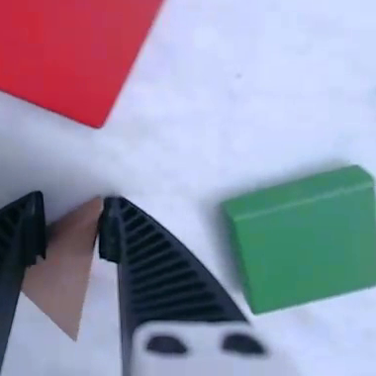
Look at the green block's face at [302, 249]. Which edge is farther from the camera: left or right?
right
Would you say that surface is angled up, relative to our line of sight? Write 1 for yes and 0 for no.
0
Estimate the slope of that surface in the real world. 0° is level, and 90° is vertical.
2°
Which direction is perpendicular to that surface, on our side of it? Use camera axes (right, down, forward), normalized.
[0.15, 0.58, -0.80]
